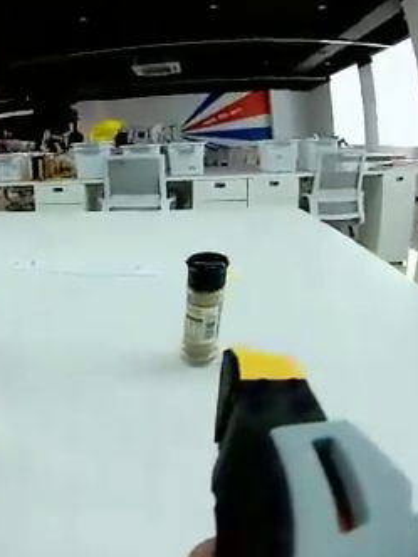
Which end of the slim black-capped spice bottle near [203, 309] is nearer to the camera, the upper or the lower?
upper

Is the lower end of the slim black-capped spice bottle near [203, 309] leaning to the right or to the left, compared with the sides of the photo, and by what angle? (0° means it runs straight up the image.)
5 deg left

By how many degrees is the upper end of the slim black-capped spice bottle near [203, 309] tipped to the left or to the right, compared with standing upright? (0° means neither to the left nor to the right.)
1 deg left

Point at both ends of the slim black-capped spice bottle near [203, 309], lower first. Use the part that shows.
[197, 365] and [207, 252]

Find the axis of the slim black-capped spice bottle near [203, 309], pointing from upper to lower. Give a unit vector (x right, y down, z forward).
(-0.03, 0.94, 0.35)

